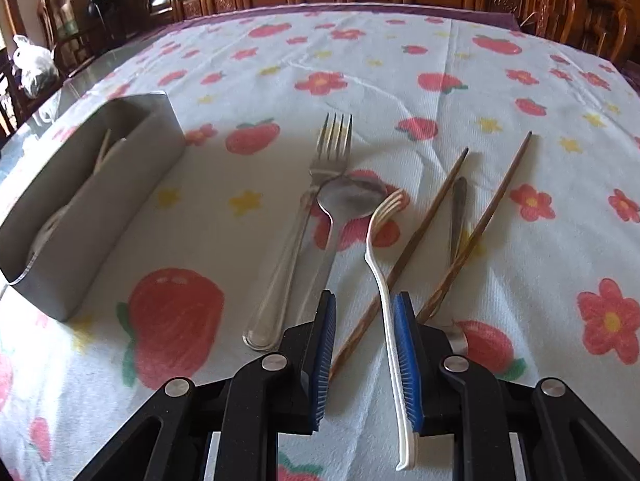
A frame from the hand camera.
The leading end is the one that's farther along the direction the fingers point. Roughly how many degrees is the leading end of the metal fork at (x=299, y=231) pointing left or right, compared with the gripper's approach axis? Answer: right by 13°
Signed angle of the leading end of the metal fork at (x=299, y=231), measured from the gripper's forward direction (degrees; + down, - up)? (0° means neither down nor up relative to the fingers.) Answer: -37
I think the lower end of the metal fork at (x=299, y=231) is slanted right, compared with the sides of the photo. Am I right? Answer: no
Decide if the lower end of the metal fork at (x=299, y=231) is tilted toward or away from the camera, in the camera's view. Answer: toward the camera
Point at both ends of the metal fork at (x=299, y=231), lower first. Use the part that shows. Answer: (x=257, y=351) and (x=346, y=113)
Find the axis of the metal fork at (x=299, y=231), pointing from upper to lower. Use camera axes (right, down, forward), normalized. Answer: [-0.26, 0.80, -0.53]
